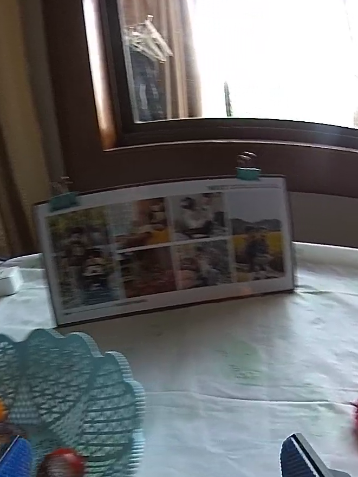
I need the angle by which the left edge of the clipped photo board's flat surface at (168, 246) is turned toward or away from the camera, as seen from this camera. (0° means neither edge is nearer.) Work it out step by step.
Normal (right, down, forward): [0.17, -0.01, -0.99]
Result: 8 deg toward.
